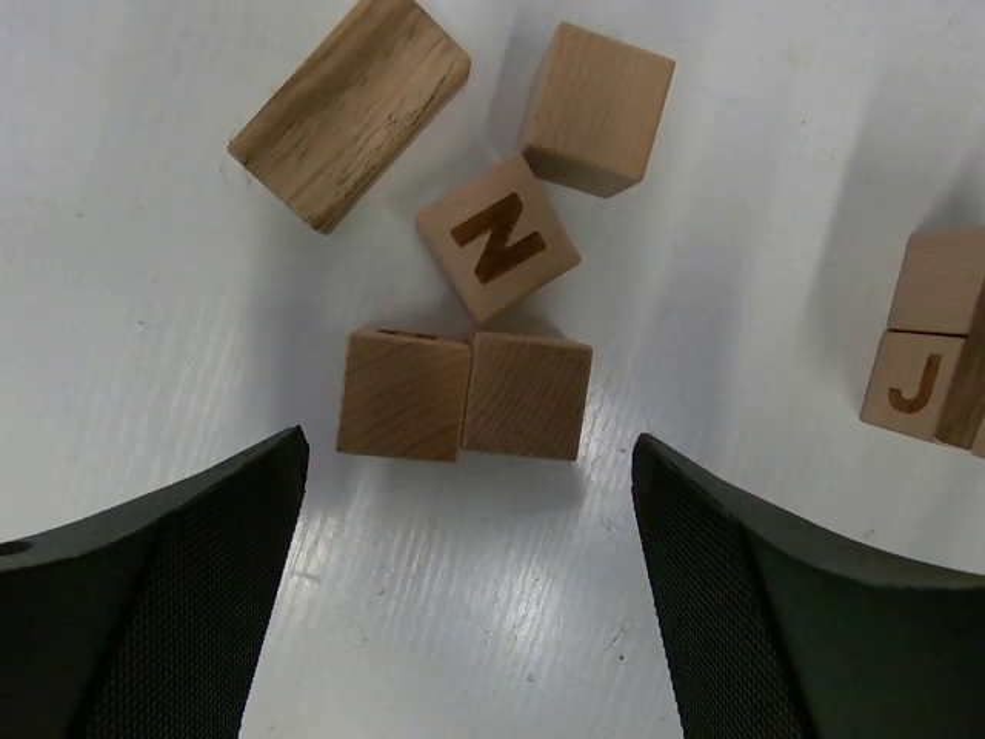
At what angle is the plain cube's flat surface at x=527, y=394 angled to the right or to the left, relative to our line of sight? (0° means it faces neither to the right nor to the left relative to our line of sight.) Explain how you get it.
Normal (right, down, forward): [0.09, 0.15, -0.98]
Result: 9° to the right
